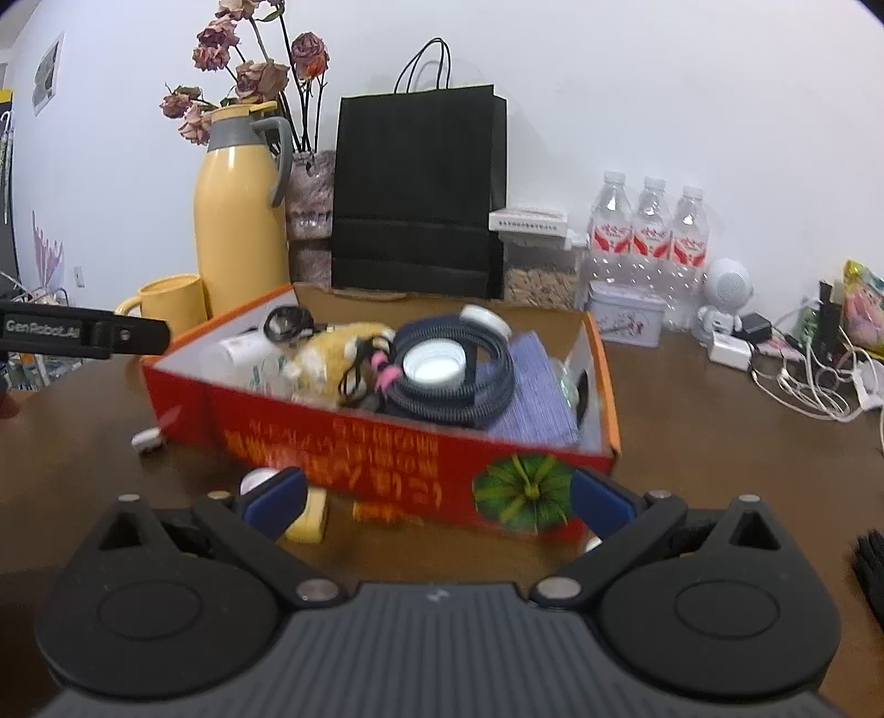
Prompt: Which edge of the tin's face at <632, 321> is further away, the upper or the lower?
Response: the lower edge

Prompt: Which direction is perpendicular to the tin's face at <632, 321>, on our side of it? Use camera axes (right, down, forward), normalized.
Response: [-0.20, 0.35, -0.92]

